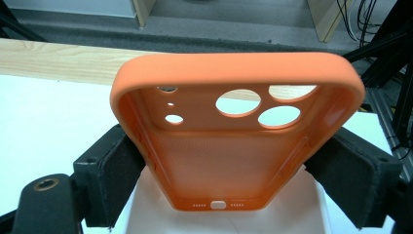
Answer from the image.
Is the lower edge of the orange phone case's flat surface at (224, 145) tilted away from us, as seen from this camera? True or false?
True.
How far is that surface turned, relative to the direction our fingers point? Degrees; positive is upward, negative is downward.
-32
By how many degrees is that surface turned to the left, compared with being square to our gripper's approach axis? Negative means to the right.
1
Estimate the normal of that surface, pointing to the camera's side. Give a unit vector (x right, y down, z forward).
x=-0.01, y=0.77, z=-0.64
